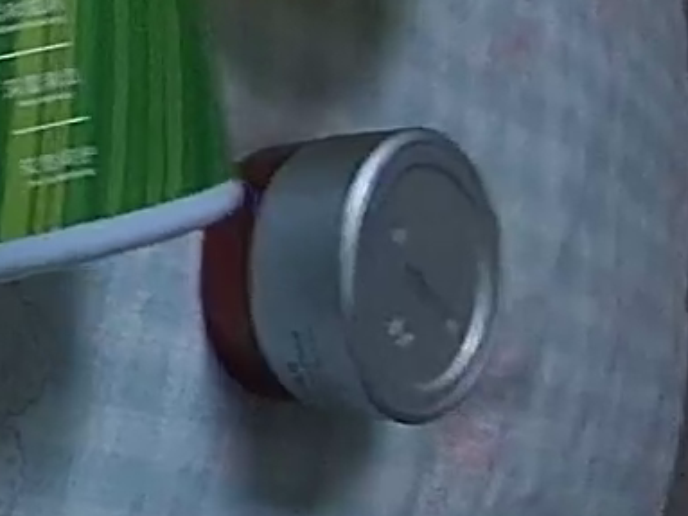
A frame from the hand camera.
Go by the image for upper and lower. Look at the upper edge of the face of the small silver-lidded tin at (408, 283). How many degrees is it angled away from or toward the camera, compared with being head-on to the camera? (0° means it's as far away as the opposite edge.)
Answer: toward the camera by 6°
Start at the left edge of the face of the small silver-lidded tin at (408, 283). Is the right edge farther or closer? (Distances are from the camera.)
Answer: farther
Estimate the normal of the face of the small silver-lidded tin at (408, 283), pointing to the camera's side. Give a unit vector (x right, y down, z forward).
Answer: (0.73, 0.04, -0.68)
